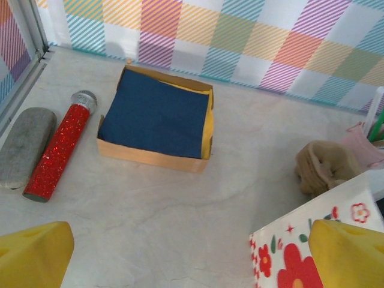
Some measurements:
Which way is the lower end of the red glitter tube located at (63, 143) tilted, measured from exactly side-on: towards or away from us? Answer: Towards
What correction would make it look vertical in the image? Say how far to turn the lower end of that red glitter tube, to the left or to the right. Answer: Turn it right by 27 deg
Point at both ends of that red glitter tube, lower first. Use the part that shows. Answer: (34, 200) and (90, 91)
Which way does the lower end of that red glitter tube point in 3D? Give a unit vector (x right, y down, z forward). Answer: x=-0.14, y=0.83, z=-0.54
